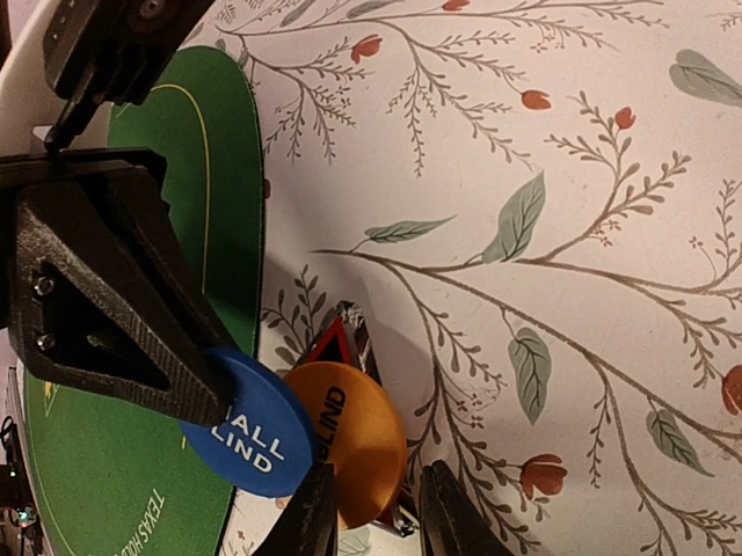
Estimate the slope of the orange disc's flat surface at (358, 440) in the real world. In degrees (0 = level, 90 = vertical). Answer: 8 deg
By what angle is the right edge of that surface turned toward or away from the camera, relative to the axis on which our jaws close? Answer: toward the camera by 22 deg
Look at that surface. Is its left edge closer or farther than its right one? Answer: farther
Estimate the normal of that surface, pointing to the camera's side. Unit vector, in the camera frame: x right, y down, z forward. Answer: x=-0.40, y=-0.27, z=-0.88
